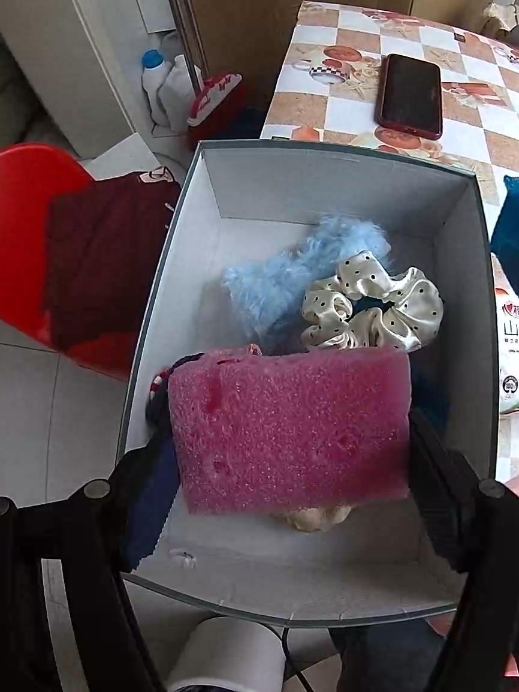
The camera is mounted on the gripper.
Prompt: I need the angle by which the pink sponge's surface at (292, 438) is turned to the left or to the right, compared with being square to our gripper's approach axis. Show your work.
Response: Normal (right, down, forward): [-0.09, 0.05, -1.00]
Fingers: [0.08, -0.33, 0.94]
Result: 0°

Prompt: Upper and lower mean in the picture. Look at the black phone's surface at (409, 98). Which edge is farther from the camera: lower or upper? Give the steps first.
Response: Normal (right, down, forward): [-0.10, -0.21, -0.97]
Result: the upper edge

